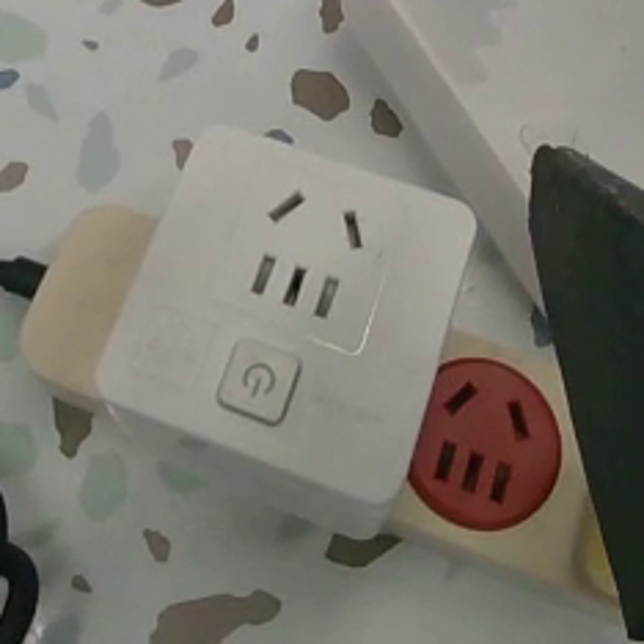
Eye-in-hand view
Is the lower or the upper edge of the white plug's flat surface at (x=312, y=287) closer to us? lower
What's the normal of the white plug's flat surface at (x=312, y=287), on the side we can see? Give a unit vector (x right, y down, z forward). (0.01, -0.24, -0.97)
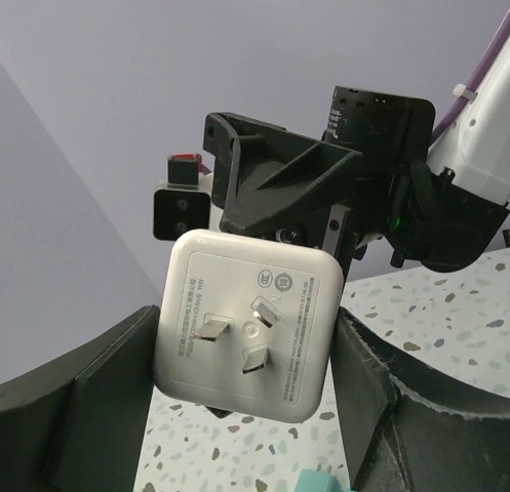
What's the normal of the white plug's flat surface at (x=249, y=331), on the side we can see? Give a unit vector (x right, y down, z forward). (-0.11, -0.06, -0.99)
